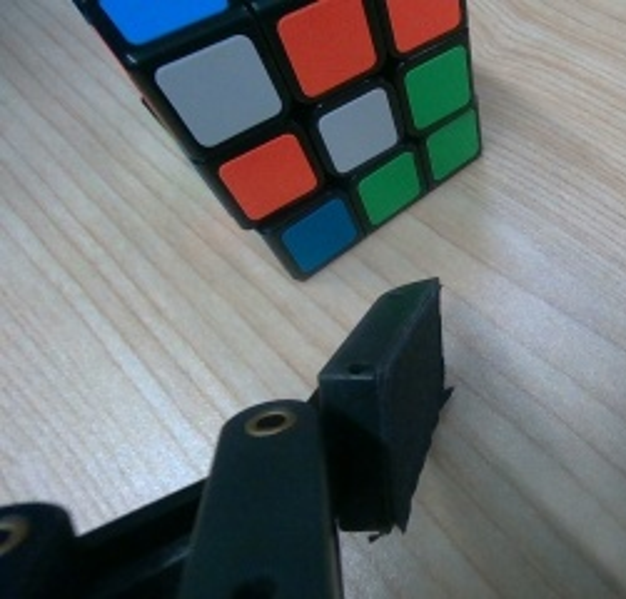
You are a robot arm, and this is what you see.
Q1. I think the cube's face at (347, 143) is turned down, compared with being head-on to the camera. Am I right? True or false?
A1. True

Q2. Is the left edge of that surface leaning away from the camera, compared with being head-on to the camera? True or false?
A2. False

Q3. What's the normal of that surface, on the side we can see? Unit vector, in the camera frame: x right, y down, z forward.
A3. x=0.49, y=0.56, z=-0.66

